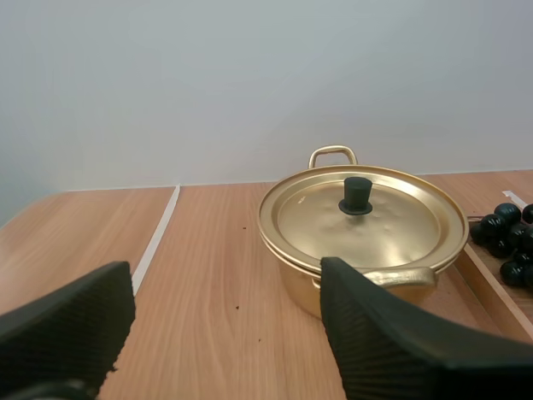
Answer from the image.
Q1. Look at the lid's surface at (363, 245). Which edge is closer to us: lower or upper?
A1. the lower edge

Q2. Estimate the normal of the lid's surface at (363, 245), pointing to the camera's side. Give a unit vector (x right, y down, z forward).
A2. x=-0.06, y=-0.85, z=-0.52

